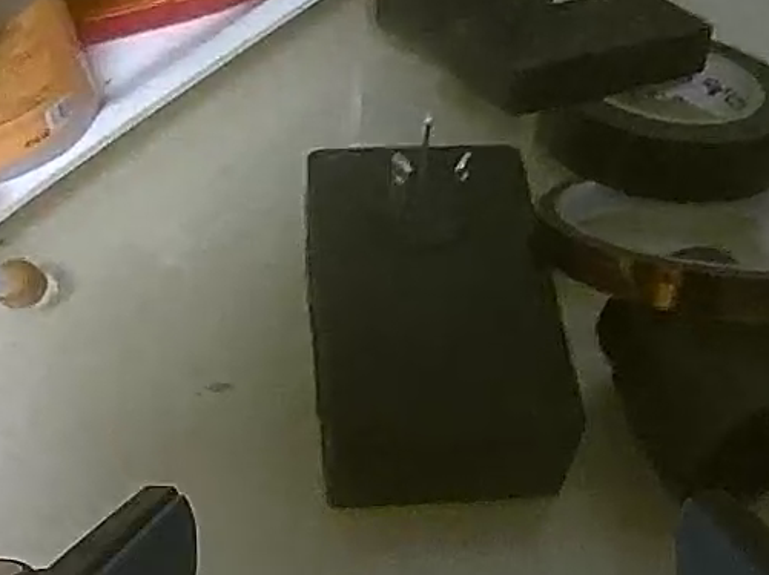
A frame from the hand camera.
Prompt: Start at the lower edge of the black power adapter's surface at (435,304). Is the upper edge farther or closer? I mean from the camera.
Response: Farther

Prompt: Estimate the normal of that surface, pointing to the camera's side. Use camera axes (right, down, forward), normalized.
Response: (0.02, -0.62, -0.78)

